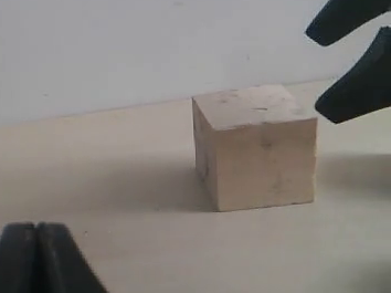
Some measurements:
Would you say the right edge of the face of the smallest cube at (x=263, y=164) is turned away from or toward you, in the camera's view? Away from me
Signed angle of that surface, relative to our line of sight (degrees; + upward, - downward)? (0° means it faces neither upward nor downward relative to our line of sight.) -35
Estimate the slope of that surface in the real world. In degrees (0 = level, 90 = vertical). 86°
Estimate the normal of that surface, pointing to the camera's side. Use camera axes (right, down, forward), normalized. x=0.16, y=0.53, z=-0.84
